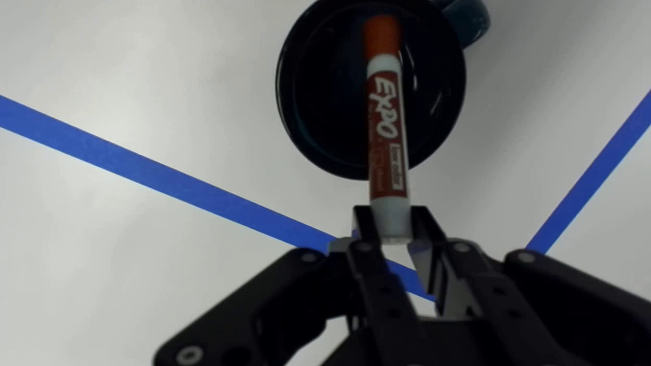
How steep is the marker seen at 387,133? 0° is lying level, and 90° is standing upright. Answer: 45 degrees
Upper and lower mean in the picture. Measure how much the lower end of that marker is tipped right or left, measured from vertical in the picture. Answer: Right by 3 degrees
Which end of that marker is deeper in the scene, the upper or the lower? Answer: Upper
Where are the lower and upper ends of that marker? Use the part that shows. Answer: 392,243 and 382,14
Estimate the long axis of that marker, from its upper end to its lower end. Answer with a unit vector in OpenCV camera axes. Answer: [-0.02, 0.93, -0.37]
